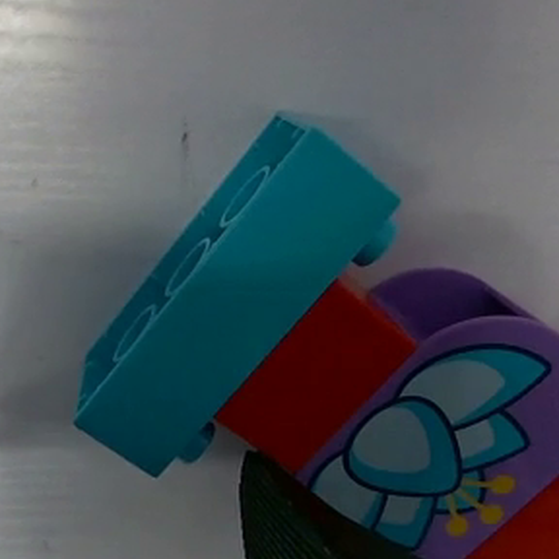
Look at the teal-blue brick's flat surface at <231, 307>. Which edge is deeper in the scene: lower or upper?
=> Lower.
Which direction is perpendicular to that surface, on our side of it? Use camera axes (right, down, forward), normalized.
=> [0.12, 0.24, -0.96]
